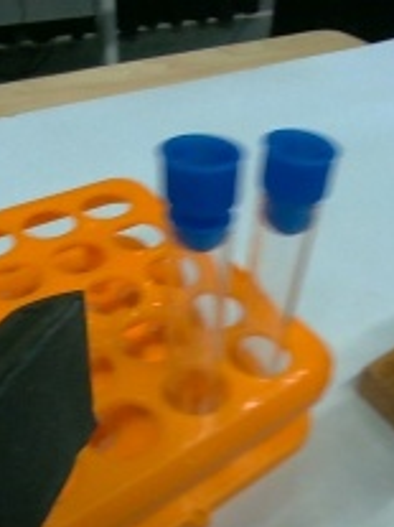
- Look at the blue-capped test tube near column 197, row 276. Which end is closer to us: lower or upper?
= upper
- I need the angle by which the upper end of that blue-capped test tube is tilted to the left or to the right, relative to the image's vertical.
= right by 1°
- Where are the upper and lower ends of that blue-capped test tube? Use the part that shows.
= column 200, row 135 and column 195, row 413
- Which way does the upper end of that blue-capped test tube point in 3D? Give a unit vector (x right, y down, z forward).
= [0.01, -0.76, -0.65]
